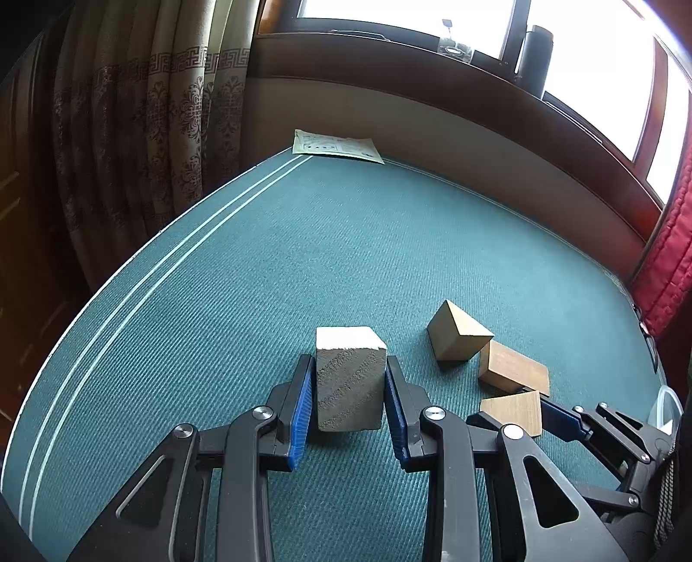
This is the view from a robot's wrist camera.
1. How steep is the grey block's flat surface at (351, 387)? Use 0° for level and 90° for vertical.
47 degrees
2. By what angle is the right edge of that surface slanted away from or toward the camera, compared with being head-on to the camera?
4 degrees away
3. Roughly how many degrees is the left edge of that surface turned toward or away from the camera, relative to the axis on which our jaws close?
2 degrees toward
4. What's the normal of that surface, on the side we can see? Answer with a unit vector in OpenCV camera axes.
(0.05, 0.03, -1.00)
